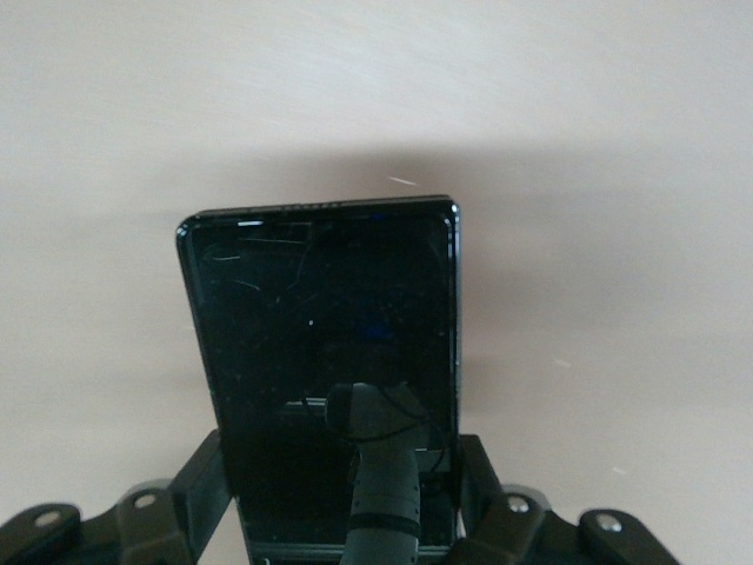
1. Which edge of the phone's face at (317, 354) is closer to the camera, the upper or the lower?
The upper edge.
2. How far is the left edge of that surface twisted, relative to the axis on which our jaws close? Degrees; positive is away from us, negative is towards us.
3
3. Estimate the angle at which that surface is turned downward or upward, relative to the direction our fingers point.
Downward by 13 deg.
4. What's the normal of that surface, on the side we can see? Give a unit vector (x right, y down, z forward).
[-0.04, 0.33, -0.94]
